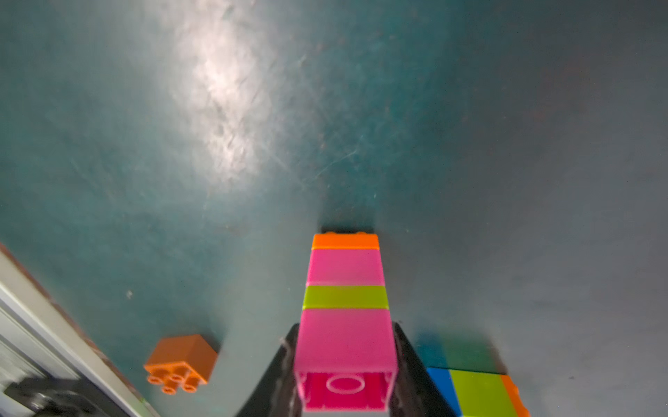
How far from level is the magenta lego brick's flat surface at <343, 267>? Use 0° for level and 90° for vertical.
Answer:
88 degrees.
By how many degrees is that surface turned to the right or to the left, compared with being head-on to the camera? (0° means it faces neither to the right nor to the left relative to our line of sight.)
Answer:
Right by 2 degrees.
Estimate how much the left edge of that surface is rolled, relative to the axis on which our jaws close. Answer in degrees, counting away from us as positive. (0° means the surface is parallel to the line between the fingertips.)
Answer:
-1
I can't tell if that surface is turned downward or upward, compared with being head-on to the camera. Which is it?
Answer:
Up.
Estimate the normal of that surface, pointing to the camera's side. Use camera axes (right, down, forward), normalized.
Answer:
x=0.00, y=-0.84, z=-0.55
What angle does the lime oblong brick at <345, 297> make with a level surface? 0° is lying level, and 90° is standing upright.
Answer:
1 degree.
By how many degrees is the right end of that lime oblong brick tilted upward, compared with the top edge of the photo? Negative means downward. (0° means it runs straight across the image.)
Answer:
0
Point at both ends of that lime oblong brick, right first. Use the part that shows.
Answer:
<388, 297> and <303, 297>
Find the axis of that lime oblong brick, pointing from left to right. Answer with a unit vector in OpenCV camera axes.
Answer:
x=1.00, y=0.01, z=-0.02
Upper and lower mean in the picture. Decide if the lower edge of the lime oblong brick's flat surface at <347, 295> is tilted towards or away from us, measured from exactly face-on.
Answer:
Towards.
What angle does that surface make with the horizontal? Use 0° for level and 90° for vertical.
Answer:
88 degrees.
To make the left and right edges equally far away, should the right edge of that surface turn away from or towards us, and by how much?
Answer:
Turn it towards us by 3 degrees.
